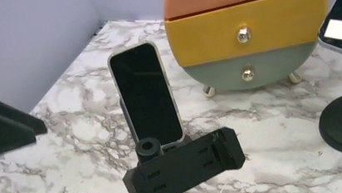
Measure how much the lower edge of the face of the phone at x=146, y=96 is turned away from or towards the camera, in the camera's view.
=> 6° away
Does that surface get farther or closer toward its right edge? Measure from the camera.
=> closer
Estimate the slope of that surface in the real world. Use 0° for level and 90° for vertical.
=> 54°
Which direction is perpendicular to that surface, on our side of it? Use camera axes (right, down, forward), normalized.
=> (-0.12, 0.11, -0.99)
